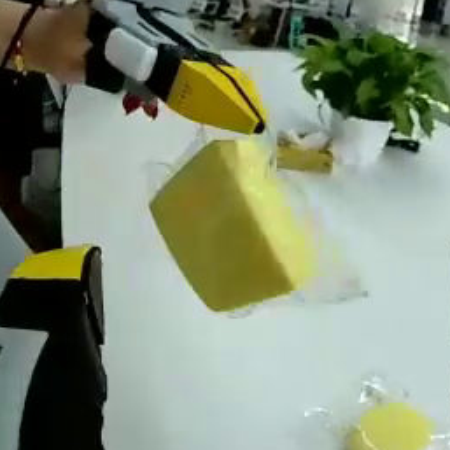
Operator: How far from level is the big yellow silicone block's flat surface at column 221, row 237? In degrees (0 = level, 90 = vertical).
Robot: 71 deg
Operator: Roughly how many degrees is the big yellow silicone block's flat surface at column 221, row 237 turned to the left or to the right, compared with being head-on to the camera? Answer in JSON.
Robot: {"direction": "left", "degrees": 38}
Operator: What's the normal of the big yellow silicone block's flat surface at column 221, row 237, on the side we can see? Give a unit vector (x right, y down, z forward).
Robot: [-0.60, 0.17, -0.78]
